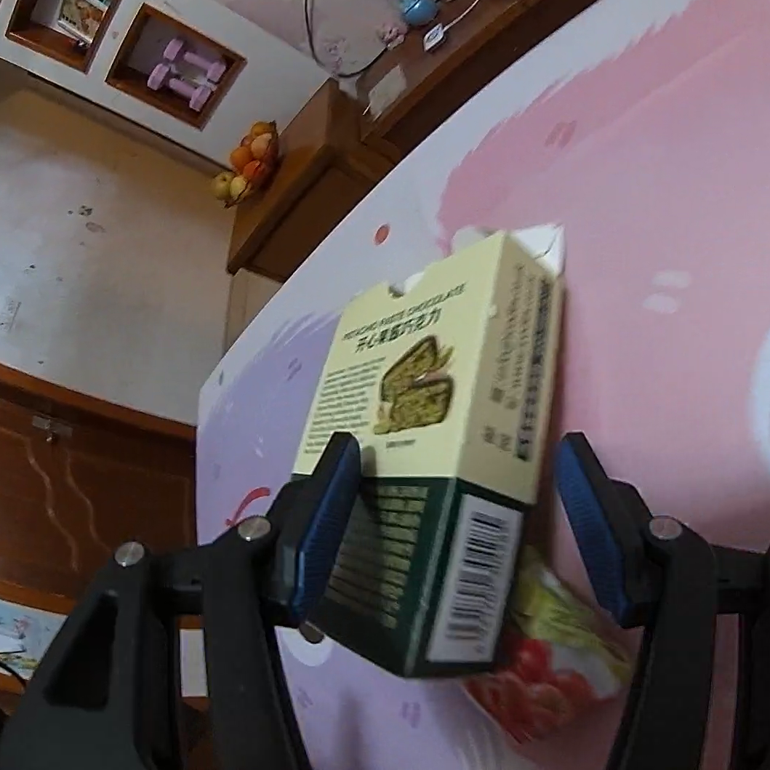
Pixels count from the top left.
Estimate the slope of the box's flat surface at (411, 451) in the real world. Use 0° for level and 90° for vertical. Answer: 13°
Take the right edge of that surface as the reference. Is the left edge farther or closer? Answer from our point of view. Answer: farther
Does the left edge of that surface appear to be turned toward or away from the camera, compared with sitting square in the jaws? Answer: away from the camera
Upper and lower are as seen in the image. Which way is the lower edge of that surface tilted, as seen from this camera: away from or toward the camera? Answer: toward the camera
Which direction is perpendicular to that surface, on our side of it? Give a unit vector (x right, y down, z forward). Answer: x=-0.75, y=-0.43, z=-0.51
